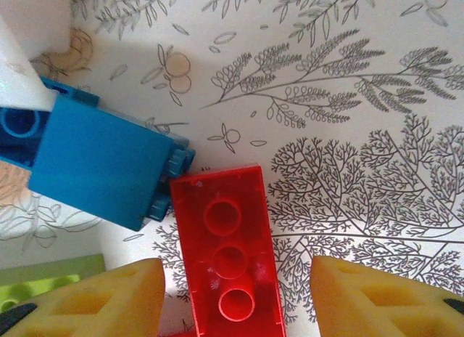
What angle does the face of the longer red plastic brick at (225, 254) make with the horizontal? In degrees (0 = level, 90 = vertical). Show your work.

Normal (right, down, forward): x=-0.03, y=0.11, z=-0.99
Up: x=-0.02, y=0.10, z=-1.00
Result: 1°

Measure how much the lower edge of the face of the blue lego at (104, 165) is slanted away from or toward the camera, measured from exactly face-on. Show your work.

Normal (right, down, forward): x=-0.01, y=0.11, z=-0.99
Result: away by 6°

